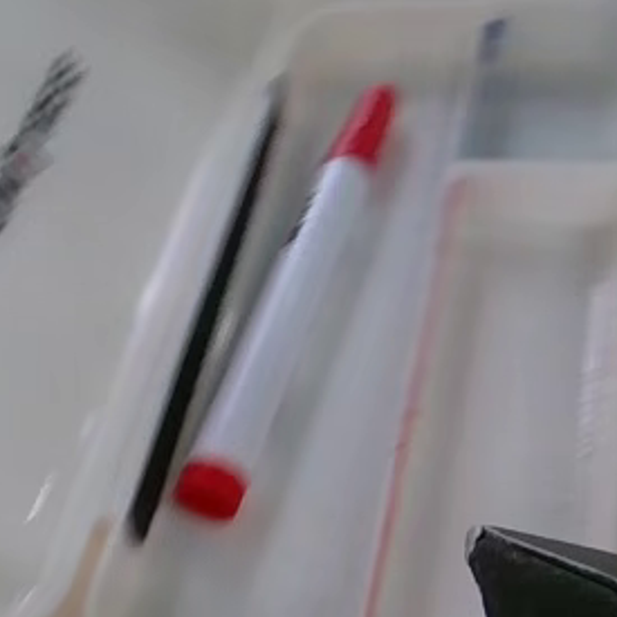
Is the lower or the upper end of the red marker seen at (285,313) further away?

upper

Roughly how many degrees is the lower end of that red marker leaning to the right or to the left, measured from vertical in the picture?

23° left

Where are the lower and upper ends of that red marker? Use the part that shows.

(196,515) and (384,84)

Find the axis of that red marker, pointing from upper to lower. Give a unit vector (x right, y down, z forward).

x=-0.30, y=0.74, z=-0.60

